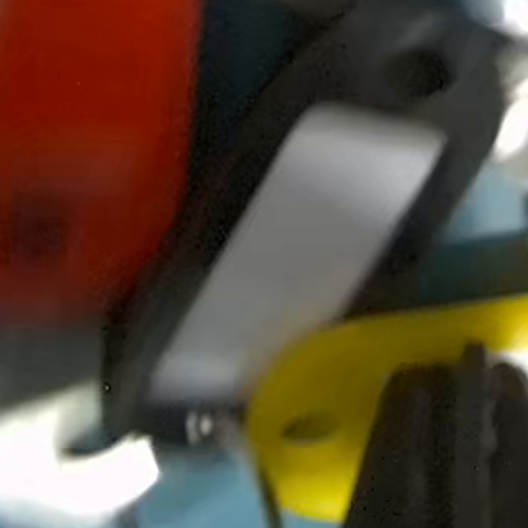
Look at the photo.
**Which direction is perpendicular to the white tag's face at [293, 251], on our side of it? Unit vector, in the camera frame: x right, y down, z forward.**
[0.14, 0.69, -0.71]

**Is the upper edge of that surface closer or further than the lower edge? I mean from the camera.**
Closer

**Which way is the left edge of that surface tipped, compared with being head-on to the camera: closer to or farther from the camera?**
Closer

